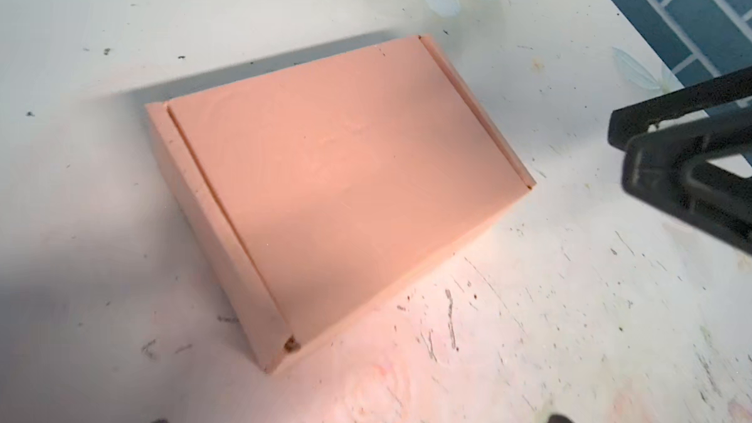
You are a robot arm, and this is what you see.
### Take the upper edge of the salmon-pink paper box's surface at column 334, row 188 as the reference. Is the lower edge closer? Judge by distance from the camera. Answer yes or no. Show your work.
Normal (right, down, forward): x=0.38, y=-0.43, z=-0.82
Result: Yes.

